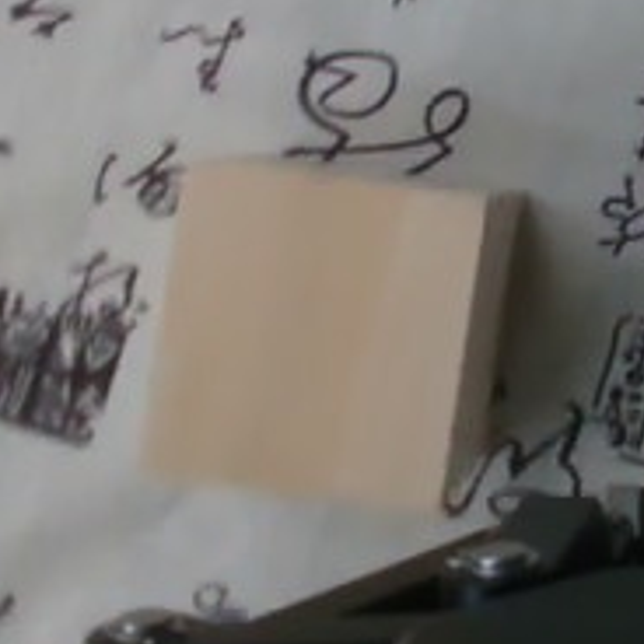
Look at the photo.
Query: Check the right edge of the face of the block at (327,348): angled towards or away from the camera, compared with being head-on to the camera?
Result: towards the camera
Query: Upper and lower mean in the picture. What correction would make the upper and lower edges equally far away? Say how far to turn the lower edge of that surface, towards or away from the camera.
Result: turn it 6° towards the camera
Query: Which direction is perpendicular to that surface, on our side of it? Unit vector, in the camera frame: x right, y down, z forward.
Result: [-0.26, 0.08, -0.96]
